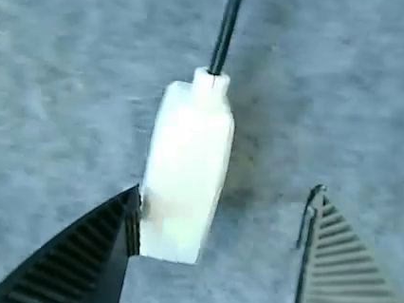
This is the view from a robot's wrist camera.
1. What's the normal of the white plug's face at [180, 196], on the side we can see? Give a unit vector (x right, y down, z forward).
(-0.03, 0.38, -0.92)
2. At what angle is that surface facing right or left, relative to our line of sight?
5 degrees left.
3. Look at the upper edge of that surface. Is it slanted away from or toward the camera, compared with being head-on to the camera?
Toward.
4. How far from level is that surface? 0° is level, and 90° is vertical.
4 degrees.
